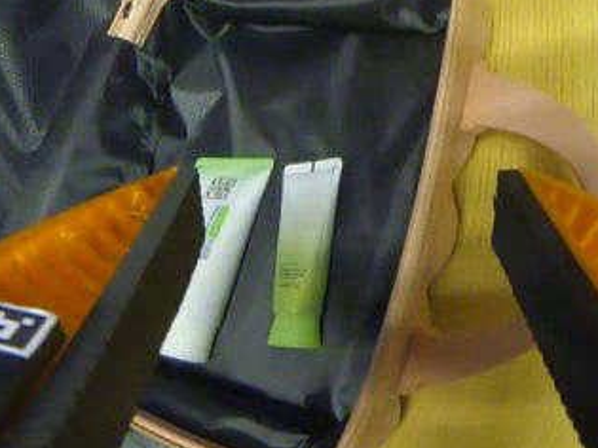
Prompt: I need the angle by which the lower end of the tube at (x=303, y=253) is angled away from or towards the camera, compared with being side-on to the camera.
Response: 0 degrees.

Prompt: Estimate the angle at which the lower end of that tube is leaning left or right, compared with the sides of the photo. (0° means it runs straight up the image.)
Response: Left by 6 degrees.

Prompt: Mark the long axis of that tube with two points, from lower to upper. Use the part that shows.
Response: (x=293, y=348) and (x=313, y=156)

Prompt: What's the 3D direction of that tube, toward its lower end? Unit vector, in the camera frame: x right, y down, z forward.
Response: [-0.09, 0.99, -0.05]

